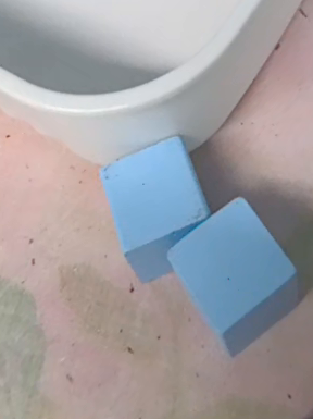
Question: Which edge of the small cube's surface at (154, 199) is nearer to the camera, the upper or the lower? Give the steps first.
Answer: Normal (right, down, forward): [-0.22, -0.34, -0.92]
Result: the lower edge

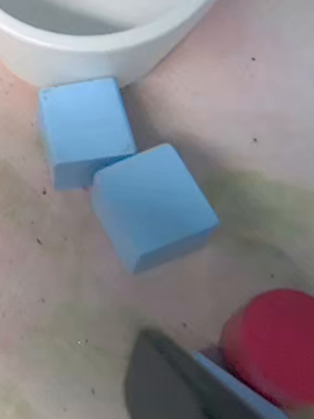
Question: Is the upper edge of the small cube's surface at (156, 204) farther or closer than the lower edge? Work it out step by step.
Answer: Normal (right, down, forward): [0.14, -0.27, -0.95]
Result: farther

